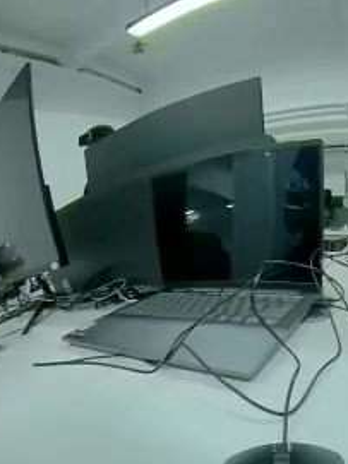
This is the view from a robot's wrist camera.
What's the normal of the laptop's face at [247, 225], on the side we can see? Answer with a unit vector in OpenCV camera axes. x=-0.70, y=0.04, z=-0.71
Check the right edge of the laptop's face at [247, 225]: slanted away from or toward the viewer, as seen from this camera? toward
